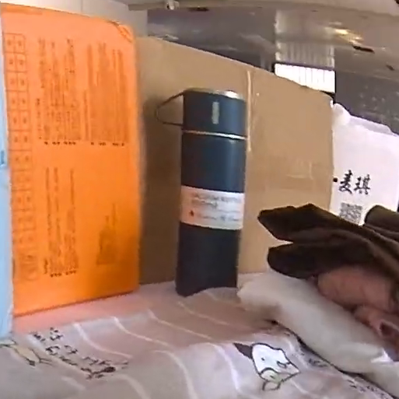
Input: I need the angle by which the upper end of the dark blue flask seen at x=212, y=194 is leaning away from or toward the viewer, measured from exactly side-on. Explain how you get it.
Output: Ends: upper x=216, y=89; lower x=204, y=299
Axis, lower to upper (right, down, forward): x=0.09, y=-0.99, z=-0.10
Result: Toward by 5 deg.
